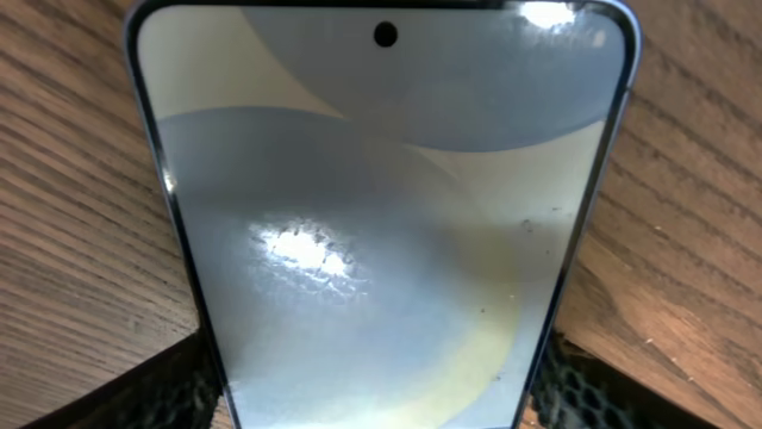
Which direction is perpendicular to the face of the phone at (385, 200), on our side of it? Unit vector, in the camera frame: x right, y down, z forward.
(0.03, 0.48, -0.88)
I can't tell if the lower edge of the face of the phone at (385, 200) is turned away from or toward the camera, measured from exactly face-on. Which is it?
Away
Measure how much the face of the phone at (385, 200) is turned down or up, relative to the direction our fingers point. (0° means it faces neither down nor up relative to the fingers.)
Down by 3°
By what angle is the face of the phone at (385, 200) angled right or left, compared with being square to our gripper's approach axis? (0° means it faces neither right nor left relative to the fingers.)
Right by 2°
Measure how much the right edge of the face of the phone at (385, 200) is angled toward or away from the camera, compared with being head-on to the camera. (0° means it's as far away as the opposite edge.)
Away by 2°
